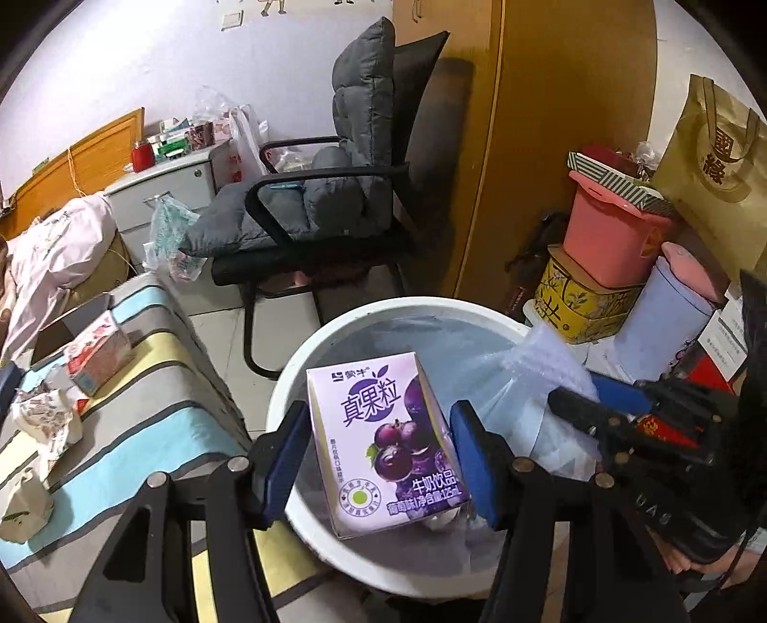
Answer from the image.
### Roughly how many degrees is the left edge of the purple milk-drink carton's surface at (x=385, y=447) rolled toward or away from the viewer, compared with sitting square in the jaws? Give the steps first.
Normal (right, down, forward): x=0.06, y=-0.67, z=-0.74
Line between the fingertips: x=1.00, y=0.01, z=0.03
Result: Toward by 2°

